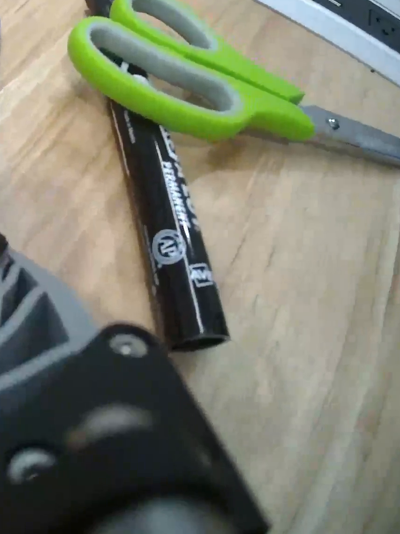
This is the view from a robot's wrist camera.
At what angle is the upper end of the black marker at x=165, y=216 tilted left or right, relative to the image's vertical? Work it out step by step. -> Ends: upper x=128, y=94; lower x=199, y=349
Result: 15° left
